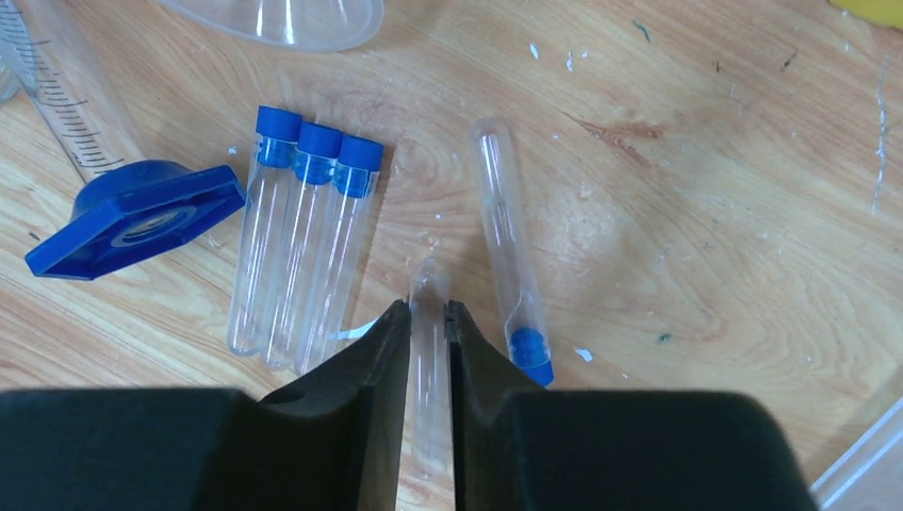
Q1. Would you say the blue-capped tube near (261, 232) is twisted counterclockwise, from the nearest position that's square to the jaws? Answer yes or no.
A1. no

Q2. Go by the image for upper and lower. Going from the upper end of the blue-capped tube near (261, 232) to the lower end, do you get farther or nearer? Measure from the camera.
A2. farther

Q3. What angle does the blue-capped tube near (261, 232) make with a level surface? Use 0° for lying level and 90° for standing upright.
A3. 9°

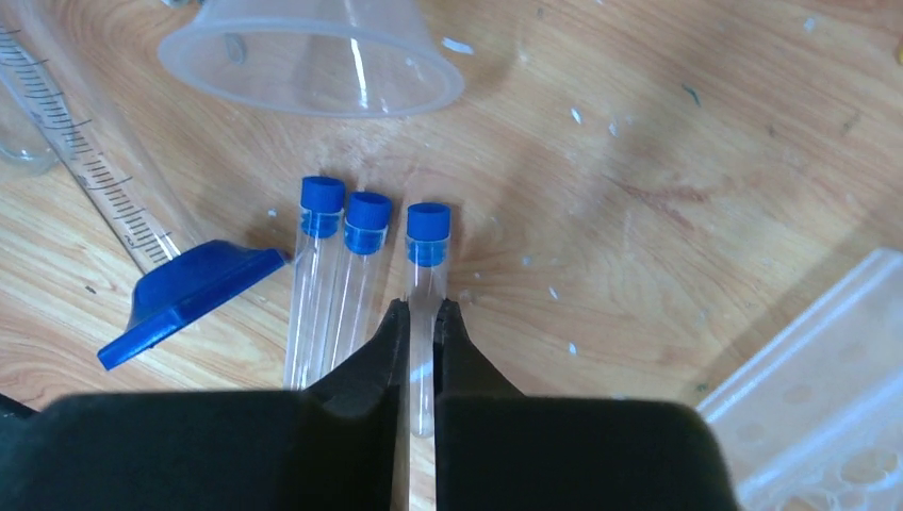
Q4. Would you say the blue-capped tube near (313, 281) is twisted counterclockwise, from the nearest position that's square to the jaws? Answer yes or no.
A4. no

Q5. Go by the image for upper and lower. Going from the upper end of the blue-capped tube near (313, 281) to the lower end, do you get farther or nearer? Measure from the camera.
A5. farther

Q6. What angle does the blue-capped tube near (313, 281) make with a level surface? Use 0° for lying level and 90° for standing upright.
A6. 7°

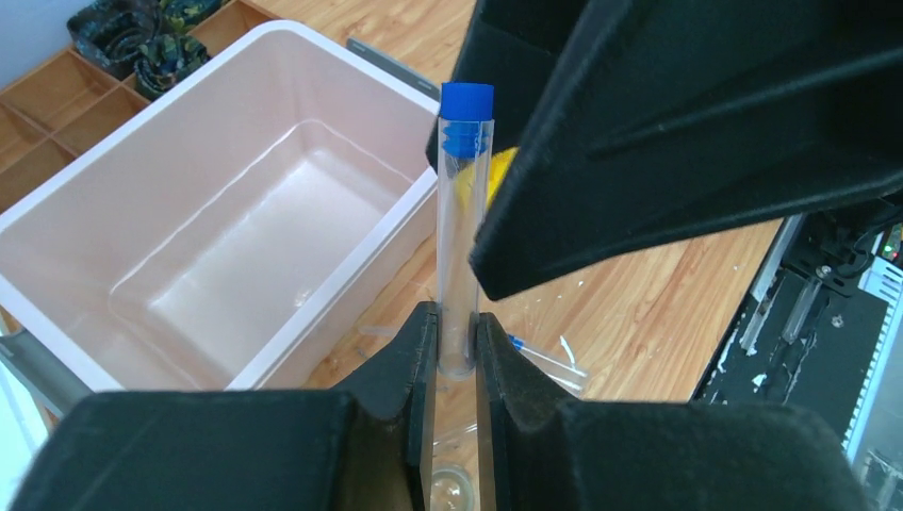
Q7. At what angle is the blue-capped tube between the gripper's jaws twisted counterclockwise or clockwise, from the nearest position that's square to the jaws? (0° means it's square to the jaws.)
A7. clockwise by 2°

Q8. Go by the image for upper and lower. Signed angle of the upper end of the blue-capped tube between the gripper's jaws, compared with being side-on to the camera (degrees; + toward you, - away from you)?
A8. 20

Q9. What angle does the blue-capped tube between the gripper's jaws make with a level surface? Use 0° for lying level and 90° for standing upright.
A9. 46°

